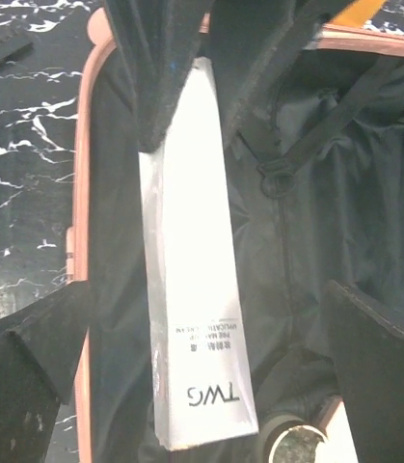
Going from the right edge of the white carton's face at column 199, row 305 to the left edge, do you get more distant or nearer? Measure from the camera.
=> nearer
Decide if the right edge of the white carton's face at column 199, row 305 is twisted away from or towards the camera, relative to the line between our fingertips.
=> away
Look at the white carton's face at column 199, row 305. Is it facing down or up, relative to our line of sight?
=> up
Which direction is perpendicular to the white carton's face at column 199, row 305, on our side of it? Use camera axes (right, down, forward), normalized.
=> [0.28, -0.31, -0.91]
